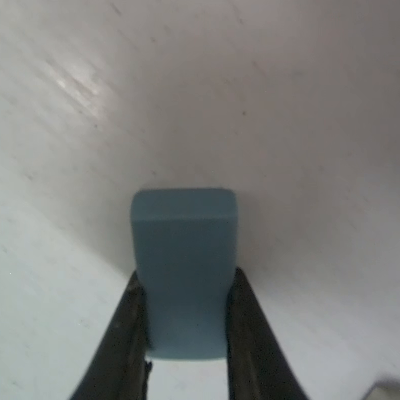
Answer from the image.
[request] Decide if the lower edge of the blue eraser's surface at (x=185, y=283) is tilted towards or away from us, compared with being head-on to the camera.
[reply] Away
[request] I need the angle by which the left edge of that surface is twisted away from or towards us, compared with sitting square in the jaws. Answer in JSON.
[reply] {"direction": "none", "degrees": 0}
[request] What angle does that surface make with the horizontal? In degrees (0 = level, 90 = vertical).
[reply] 5 degrees
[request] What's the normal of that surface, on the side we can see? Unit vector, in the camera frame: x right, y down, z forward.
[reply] [0.03, 0.56, -0.82]
